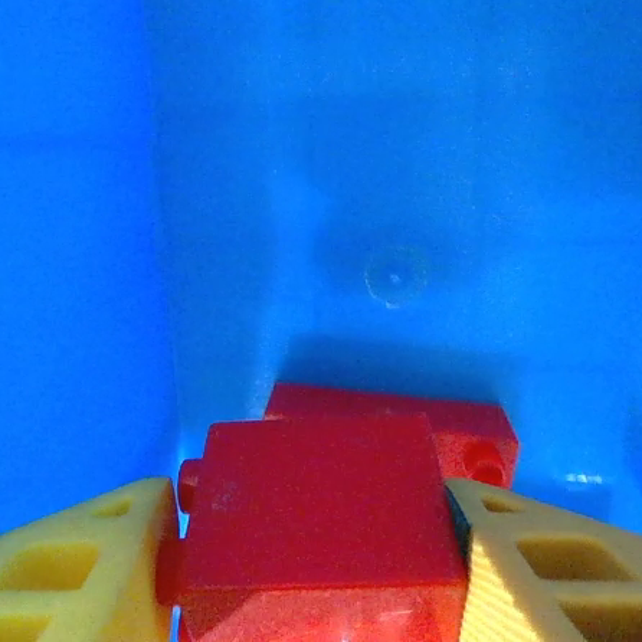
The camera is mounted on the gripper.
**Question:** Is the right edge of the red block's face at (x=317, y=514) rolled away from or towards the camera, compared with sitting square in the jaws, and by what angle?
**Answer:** towards the camera by 1 degree

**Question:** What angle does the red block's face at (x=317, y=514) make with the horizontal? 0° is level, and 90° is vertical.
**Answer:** 71 degrees

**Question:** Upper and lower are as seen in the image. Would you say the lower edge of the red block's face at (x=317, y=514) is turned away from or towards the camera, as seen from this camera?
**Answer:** towards the camera

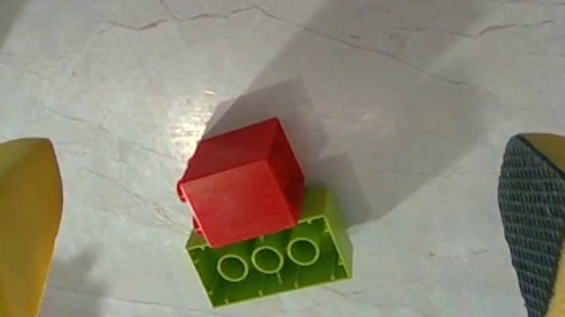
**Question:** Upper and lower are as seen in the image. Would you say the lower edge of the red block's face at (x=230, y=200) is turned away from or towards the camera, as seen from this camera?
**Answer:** away from the camera

